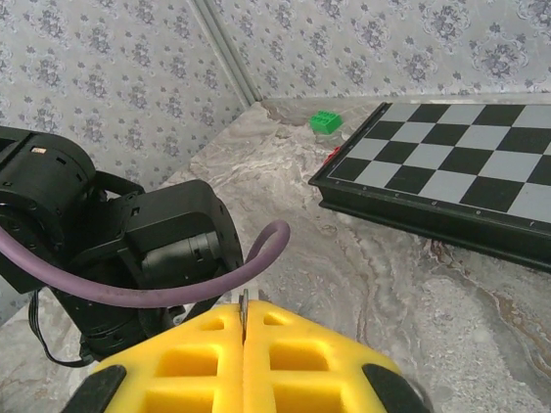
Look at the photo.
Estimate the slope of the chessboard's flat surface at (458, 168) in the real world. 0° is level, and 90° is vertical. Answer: 0 degrees
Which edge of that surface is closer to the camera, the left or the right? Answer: Right
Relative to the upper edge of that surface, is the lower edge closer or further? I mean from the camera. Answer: Closer
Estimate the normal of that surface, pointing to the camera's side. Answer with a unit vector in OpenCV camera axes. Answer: (-0.41, -0.71, -0.58)
